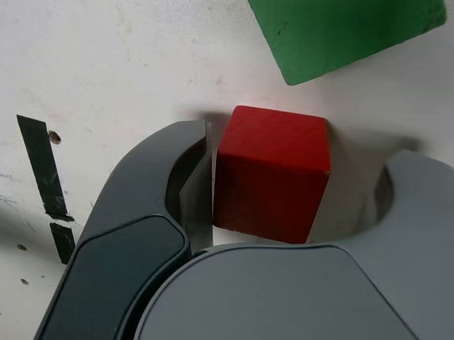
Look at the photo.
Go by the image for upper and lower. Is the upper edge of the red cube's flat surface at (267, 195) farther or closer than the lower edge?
Closer
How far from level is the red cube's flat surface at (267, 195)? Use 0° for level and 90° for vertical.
6°
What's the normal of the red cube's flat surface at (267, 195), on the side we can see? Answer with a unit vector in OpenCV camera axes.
x=-0.23, y=0.49, z=-0.84
